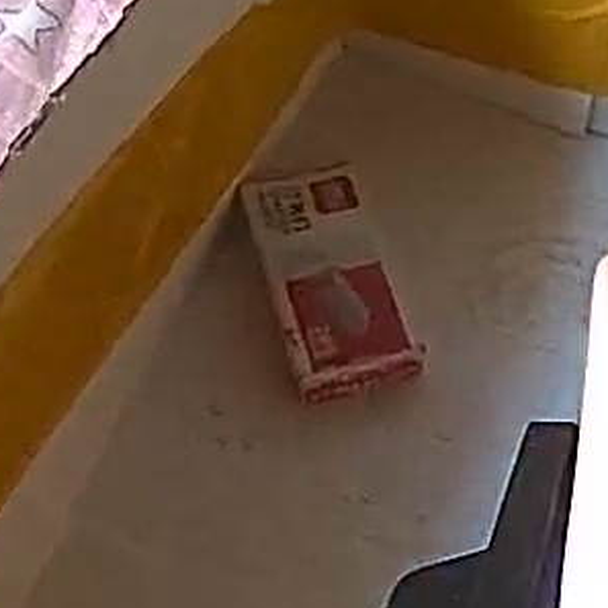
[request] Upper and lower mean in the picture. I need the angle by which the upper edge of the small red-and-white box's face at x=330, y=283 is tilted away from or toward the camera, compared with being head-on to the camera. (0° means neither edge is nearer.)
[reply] Away by 34 degrees.
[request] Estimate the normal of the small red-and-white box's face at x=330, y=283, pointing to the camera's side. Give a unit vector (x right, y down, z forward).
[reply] [0.00, -0.54, -0.84]
